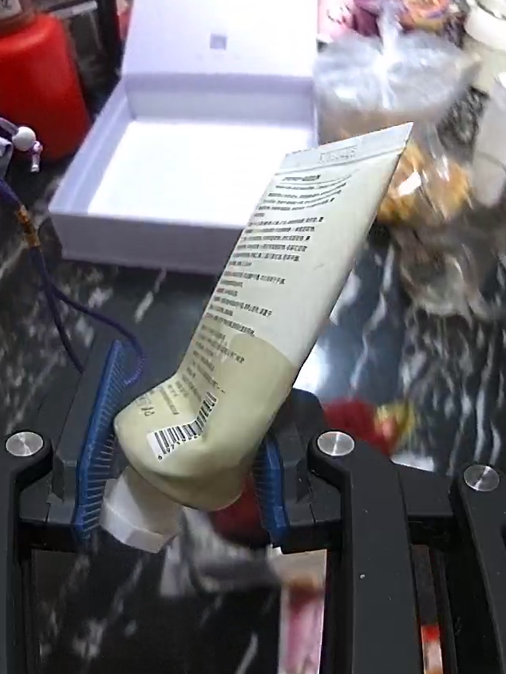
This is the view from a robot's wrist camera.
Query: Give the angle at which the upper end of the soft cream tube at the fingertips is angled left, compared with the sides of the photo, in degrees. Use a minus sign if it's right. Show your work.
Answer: Ends: upper (367, 103); lower (124, 541)
Result: -29
